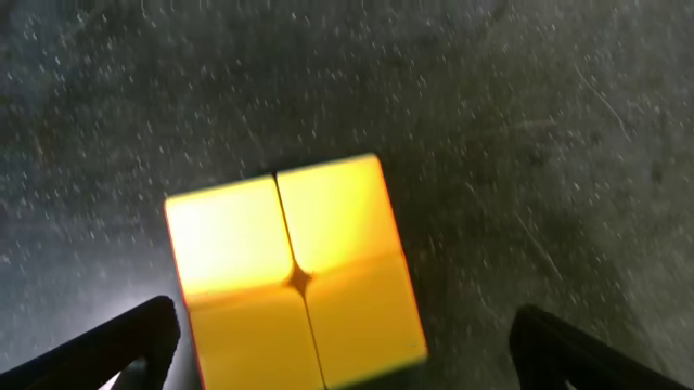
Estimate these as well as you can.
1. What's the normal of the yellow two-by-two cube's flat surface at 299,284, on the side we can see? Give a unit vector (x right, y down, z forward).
(0.14, -0.13, -0.98)
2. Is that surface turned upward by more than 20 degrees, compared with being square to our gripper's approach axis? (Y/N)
Y
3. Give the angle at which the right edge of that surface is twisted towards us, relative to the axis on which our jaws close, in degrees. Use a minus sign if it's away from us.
-8
